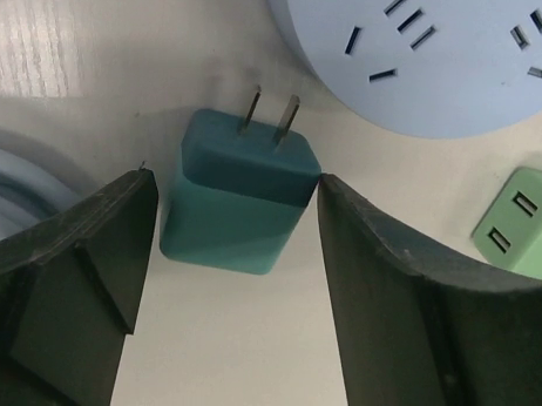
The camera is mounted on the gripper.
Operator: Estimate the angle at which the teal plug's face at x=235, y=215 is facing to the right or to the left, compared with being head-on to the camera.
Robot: to the right by 8°
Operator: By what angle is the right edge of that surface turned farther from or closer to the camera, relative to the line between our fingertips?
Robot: farther from the camera by 8°
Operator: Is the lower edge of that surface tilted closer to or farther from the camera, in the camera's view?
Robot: farther from the camera
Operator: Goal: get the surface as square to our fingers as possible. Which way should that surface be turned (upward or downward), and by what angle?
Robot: turn it downward by 23°
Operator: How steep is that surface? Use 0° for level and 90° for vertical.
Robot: 1°
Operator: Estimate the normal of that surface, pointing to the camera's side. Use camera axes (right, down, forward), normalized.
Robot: (0.17, 0.60, -0.78)
